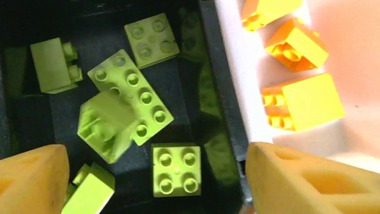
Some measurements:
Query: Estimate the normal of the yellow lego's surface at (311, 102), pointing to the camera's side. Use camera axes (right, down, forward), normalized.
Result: [0.22, 0.04, -0.97]
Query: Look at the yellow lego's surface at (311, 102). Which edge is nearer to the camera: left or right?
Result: Left.
